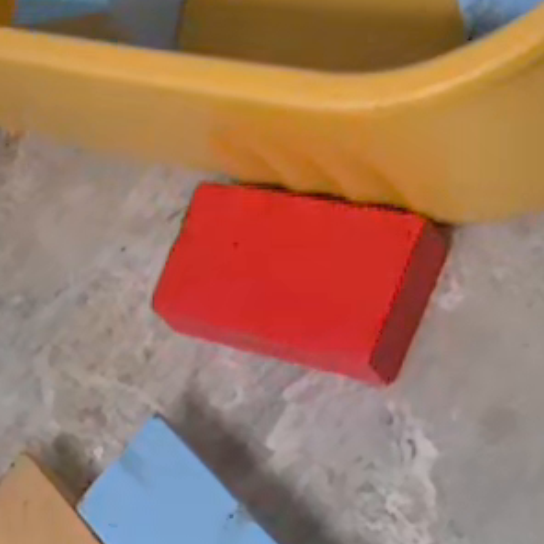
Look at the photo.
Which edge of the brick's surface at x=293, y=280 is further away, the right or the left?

the left edge

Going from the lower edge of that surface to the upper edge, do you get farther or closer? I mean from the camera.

farther

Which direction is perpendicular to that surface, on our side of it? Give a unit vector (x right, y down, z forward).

x=-0.44, y=-0.39, z=-0.81

